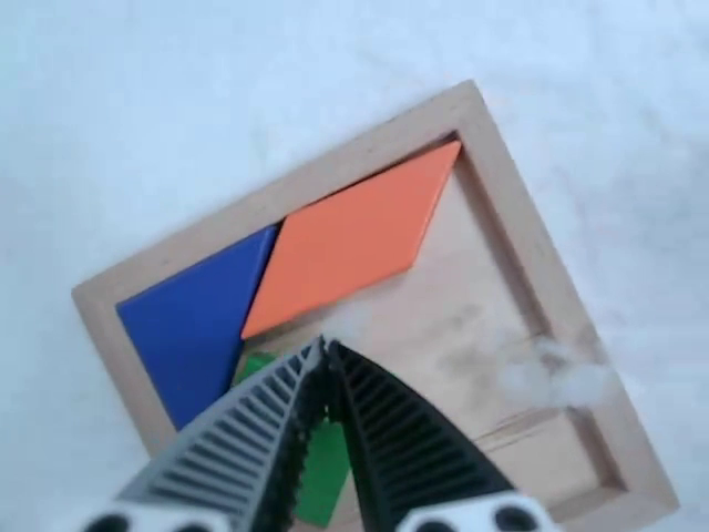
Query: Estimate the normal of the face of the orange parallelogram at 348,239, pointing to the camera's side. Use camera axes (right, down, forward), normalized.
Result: (-0.13, -0.04, -0.99)
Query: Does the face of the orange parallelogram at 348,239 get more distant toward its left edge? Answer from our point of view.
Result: Yes
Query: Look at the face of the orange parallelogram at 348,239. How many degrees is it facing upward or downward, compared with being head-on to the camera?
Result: 5 degrees upward
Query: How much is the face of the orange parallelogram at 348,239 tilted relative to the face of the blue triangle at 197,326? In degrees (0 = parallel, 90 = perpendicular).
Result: 5 degrees
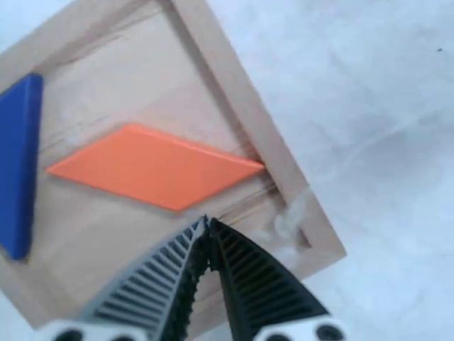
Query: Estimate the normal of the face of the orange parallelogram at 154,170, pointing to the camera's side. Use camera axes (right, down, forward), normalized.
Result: (-0.03, 0.21, -0.98)
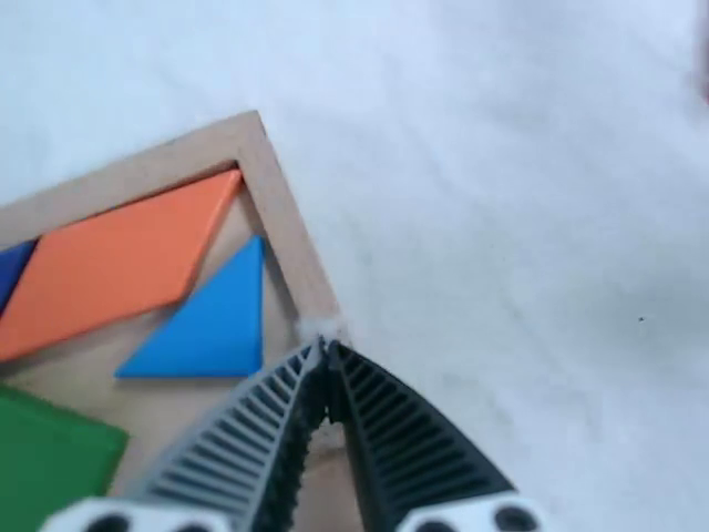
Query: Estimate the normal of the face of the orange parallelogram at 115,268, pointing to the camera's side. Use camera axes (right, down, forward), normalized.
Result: (0.02, -0.09, -1.00)
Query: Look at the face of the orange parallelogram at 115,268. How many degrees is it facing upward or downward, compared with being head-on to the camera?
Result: 5 degrees upward
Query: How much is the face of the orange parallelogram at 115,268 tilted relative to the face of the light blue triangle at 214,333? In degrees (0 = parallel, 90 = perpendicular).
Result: 3 degrees
